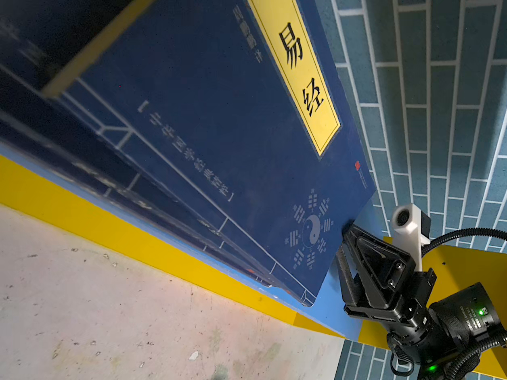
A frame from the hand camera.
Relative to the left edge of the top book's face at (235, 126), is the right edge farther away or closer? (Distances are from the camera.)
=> Farther away.
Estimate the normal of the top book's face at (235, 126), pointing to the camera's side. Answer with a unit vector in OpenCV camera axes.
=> x=0.68, y=0.13, z=-0.72
